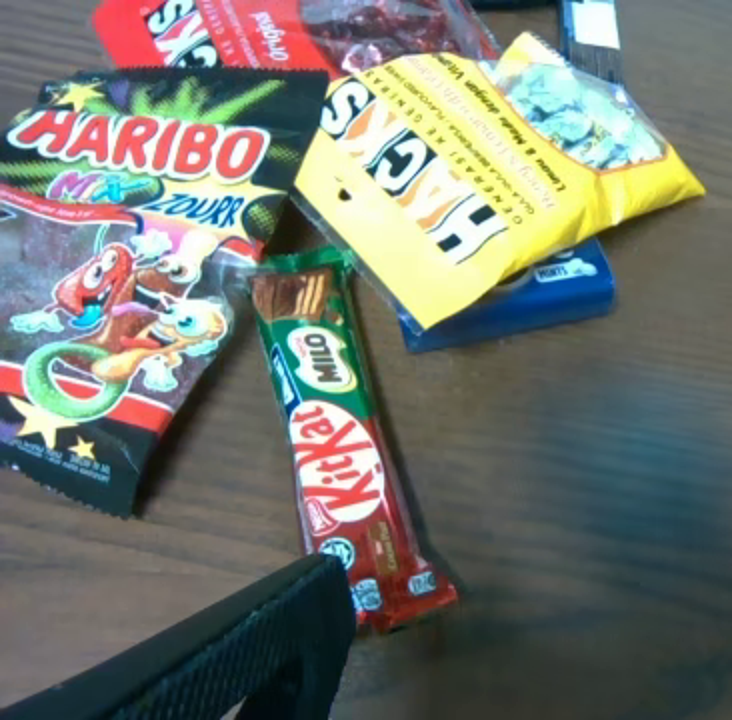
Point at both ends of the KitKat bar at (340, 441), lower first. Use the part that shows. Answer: (395, 626) and (287, 255)
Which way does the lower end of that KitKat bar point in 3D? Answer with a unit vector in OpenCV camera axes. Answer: (0.24, 0.80, -0.56)
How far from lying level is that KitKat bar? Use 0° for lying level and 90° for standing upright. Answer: 1°.
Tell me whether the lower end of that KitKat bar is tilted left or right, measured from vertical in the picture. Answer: Right.
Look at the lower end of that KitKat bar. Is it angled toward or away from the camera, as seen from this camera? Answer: Toward.
